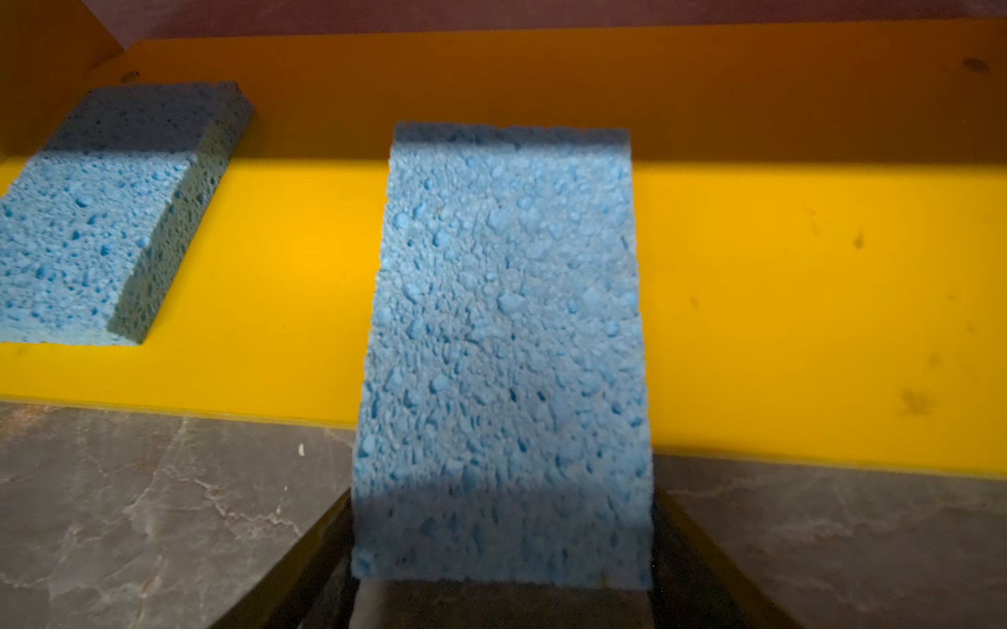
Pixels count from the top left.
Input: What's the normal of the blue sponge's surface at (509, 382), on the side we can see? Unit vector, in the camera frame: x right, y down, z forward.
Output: [0.00, -0.29, -0.96]
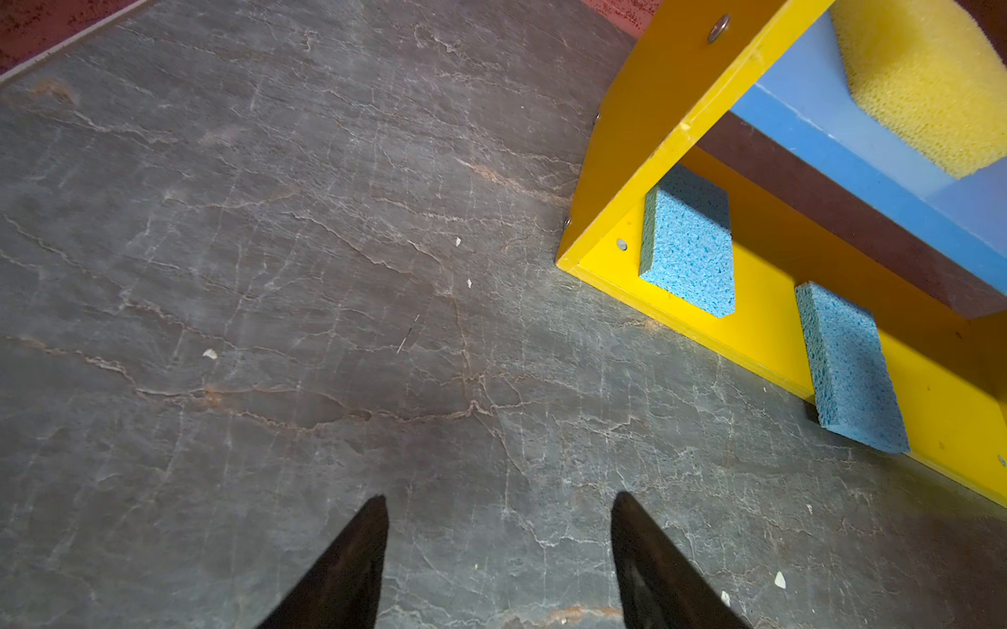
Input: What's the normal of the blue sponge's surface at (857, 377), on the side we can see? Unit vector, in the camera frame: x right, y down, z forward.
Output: [0.31, -0.37, -0.88]
